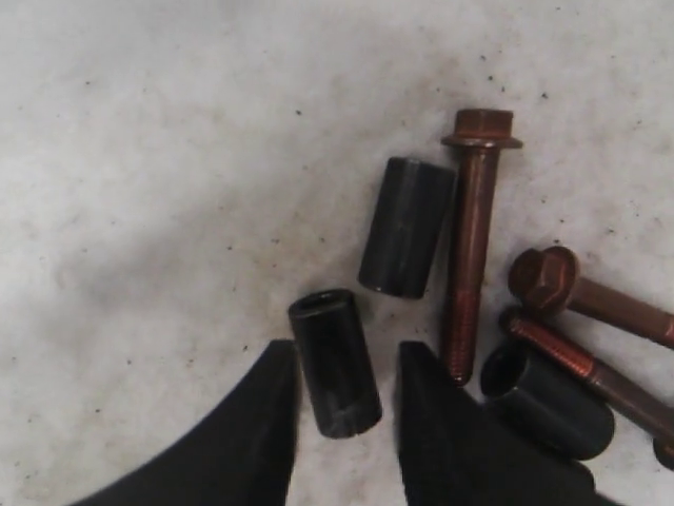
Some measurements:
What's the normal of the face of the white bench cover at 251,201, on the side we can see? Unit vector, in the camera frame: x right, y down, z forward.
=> (0.15, 0.16, -0.97)
